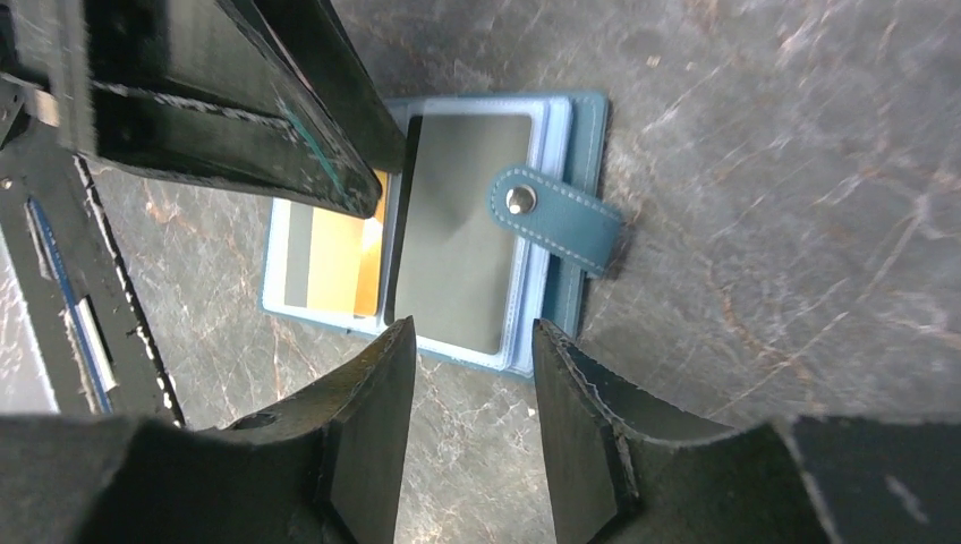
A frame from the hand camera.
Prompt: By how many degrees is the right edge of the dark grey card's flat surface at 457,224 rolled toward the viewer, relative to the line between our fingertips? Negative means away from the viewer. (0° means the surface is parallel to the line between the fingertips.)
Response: 29

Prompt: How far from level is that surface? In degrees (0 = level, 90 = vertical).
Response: 3 degrees

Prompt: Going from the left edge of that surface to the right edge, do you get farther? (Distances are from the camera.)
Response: no

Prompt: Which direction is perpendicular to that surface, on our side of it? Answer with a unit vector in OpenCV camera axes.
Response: [-0.48, -0.06, -0.88]

